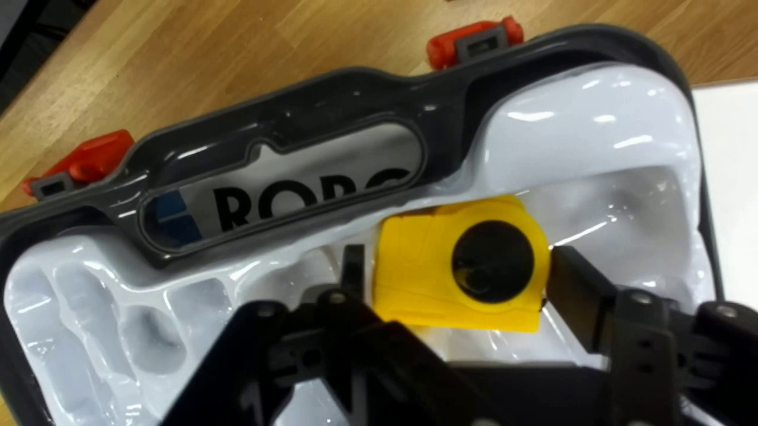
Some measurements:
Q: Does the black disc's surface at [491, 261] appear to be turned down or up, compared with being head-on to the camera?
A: Down.
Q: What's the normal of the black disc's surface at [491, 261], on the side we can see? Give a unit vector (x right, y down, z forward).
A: (-0.07, 0.09, -0.99)
